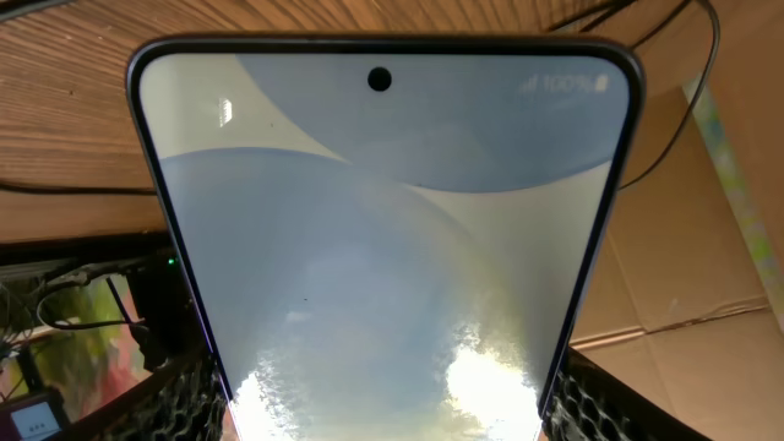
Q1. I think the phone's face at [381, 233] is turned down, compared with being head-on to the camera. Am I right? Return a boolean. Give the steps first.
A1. Normal (right, down, forward): x=-0.03, y=0.48, z=-0.88
Result: true

